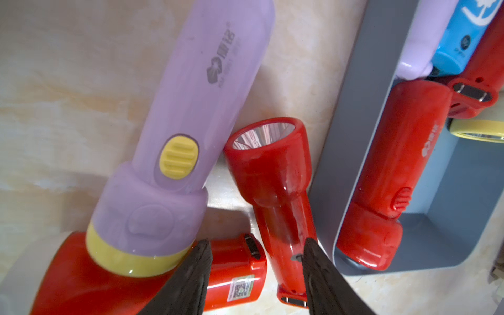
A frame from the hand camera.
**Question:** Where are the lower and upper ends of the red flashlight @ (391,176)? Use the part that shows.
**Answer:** (358,263) and (426,80)

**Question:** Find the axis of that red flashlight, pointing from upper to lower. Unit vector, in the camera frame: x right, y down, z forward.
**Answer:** x=-0.33, y=0.94, z=0.09

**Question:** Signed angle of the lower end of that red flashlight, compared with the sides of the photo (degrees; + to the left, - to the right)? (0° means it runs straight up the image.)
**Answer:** 21

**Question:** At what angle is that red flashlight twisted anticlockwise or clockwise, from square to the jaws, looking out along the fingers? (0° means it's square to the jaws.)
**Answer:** Clockwise by 21 degrees

